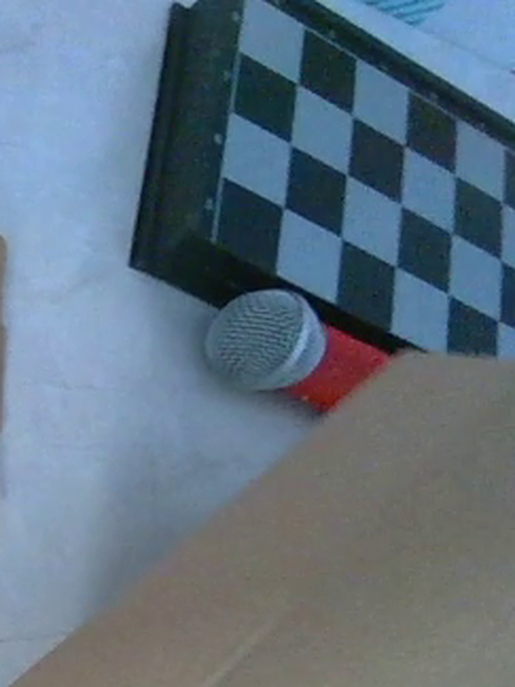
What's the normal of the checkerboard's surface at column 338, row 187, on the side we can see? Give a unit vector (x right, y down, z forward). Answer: [0.70, -0.32, -0.63]
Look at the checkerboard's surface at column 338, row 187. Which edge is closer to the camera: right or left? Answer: left
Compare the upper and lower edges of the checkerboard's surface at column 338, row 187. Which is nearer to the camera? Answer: lower
